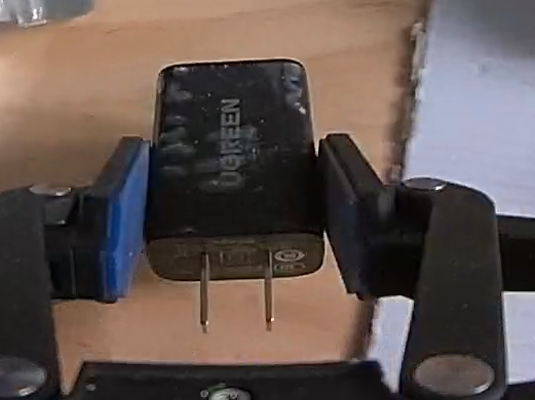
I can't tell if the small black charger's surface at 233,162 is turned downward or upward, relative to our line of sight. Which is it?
up
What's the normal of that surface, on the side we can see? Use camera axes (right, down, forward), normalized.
[0.01, -0.51, -0.86]
